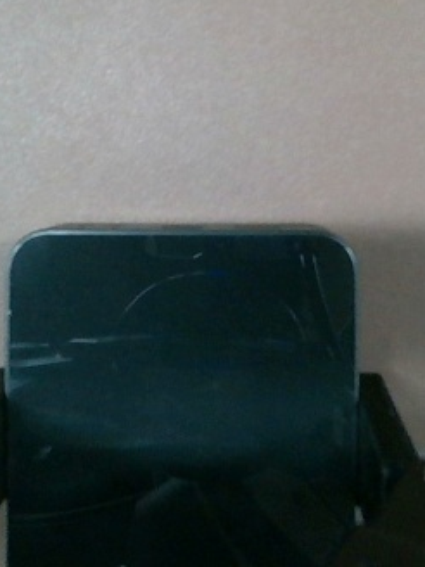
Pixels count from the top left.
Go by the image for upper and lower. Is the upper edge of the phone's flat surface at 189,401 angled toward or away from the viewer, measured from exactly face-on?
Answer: toward the viewer
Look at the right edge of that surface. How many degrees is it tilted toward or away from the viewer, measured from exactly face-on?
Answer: 4 degrees toward the viewer
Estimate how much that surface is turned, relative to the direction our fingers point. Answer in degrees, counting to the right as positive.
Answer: -1
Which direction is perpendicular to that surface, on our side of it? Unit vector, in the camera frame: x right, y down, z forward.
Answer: [-0.04, 0.13, -0.99]
